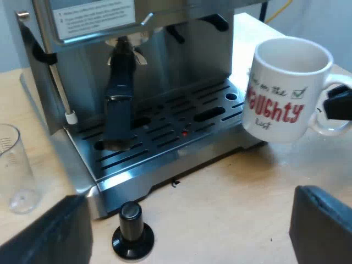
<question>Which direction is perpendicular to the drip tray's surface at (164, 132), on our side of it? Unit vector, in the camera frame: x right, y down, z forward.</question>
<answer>x=0.04, y=-0.74, z=-0.67</answer>
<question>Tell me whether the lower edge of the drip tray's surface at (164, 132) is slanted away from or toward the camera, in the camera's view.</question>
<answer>toward</answer>
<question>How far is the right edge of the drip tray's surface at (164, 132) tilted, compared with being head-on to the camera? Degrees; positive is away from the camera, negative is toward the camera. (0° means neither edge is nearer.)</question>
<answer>1</answer>
